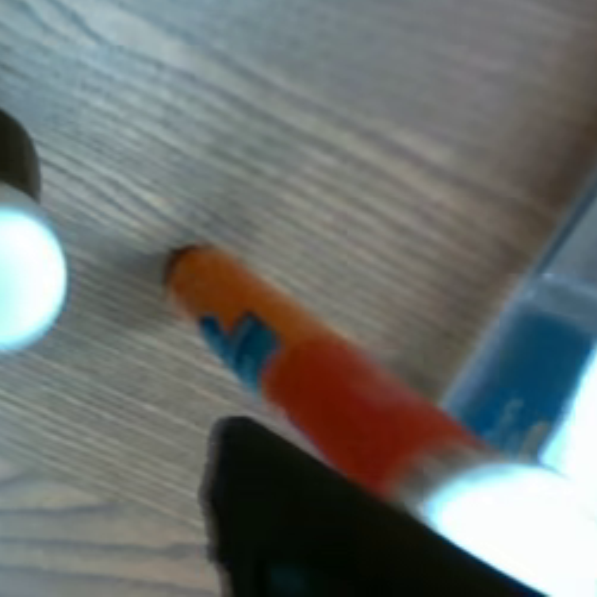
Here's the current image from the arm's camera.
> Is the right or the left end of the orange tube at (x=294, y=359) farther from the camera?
The left end
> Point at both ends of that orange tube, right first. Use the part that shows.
(x=440, y=486) and (x=173, y=254)
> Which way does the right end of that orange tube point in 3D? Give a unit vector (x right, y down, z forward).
[0.46, 0.36, -0.81]
